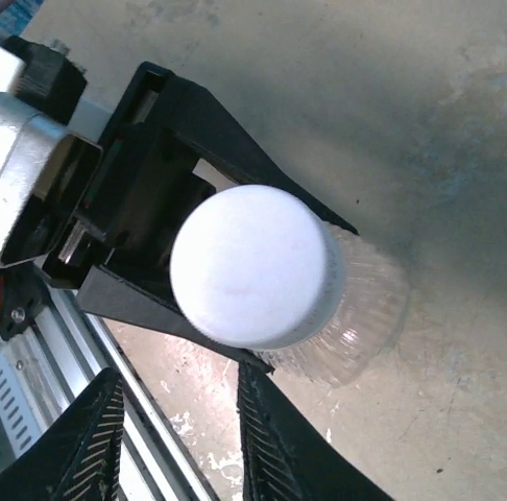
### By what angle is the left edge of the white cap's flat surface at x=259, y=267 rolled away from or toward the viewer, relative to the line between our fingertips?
away by 24°

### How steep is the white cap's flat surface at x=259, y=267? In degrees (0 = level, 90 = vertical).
6°

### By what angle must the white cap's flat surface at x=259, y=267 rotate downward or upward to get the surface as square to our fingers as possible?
turn it down by 39°

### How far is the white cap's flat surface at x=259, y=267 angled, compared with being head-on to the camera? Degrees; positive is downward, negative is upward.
-7

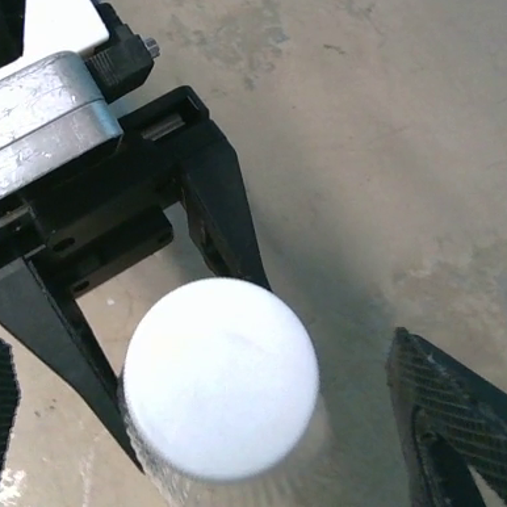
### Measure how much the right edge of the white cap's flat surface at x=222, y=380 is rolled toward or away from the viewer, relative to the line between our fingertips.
0°

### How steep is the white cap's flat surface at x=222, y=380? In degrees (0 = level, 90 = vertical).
8°

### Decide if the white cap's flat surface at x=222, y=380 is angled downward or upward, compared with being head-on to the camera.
up

